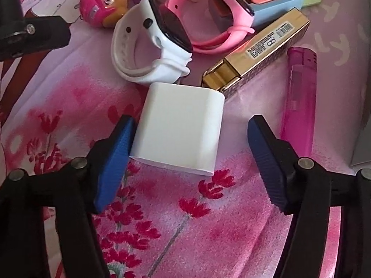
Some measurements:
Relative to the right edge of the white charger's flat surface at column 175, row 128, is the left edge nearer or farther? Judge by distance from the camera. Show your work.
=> Normal (right, down, forward): (-0.15, -0.21, -0.97)
Result: Farther
